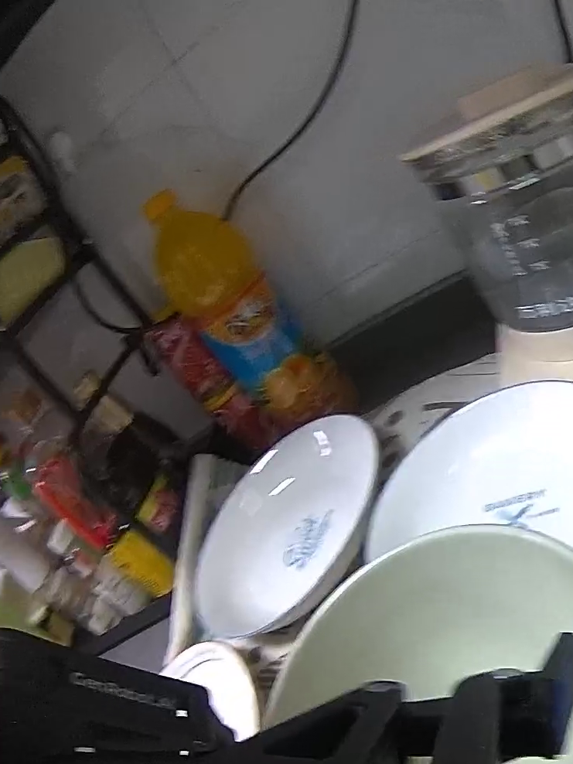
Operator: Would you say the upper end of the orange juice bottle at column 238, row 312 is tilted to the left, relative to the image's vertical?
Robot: yes
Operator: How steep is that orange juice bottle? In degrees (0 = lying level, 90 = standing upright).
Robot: 83°
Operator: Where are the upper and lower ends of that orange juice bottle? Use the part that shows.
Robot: column 156, row 193 and column 331, row 429
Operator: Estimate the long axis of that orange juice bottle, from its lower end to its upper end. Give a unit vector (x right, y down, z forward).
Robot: [-0.63, -0.73, -0.24]
